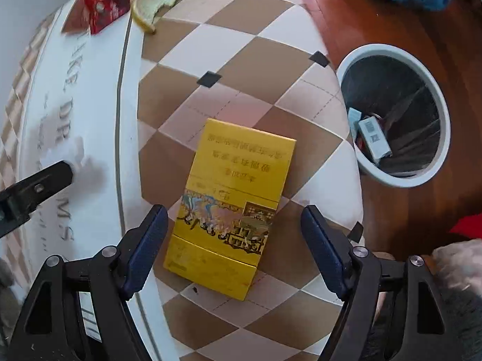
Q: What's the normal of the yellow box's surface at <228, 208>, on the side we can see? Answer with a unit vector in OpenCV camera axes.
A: (-0.18, -0.02, -0.98)
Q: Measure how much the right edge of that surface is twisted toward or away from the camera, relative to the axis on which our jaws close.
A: Toward by 12°.
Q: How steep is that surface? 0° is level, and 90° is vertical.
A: 1°.
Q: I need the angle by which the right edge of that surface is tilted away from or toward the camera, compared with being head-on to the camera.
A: Toward by 14°.
